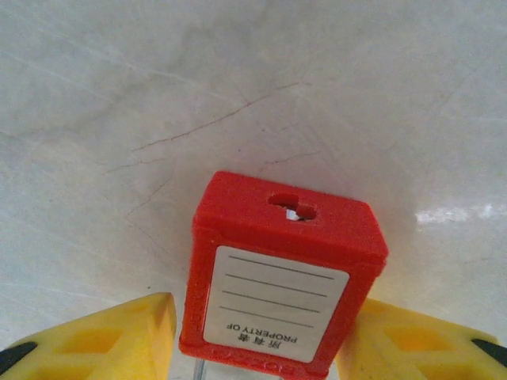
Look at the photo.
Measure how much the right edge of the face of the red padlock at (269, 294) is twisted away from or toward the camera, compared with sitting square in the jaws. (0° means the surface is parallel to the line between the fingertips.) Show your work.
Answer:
Normal (right, down, forward): x=-0.11, y=0.43, z=-0.90
Line between the fingertips: x=1.00, y=-0.01, z=0.01
Result: 7 degrees toward
